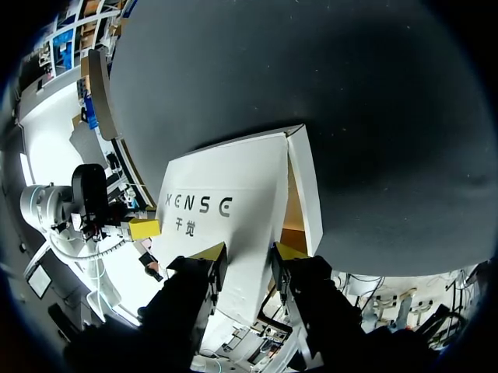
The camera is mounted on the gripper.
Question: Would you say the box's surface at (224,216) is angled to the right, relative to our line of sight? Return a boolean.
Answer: False

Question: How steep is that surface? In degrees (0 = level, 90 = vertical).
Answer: 42 degrees

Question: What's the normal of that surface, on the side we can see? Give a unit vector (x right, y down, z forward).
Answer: (-0.63, -0.21, -0.75)

